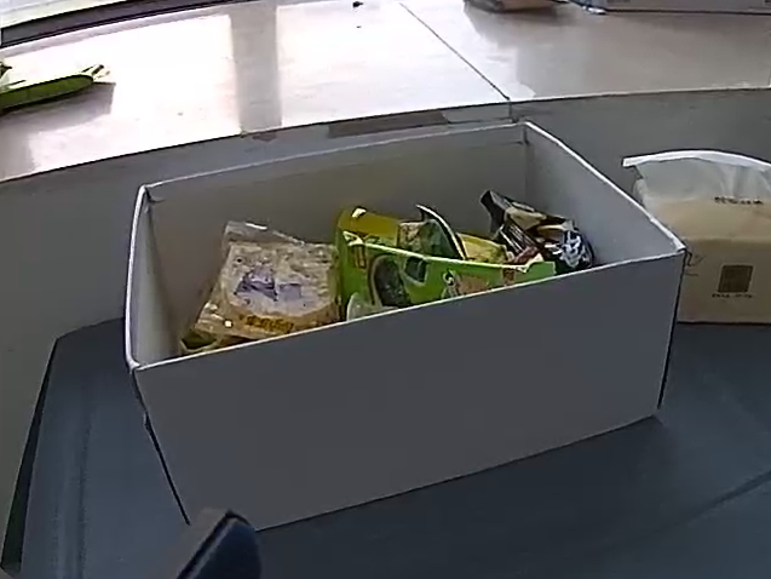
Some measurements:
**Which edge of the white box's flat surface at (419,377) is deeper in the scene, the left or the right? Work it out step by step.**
Normal (right, down, forward): x=0.26, y=0.51, z=-0.82
Result: right

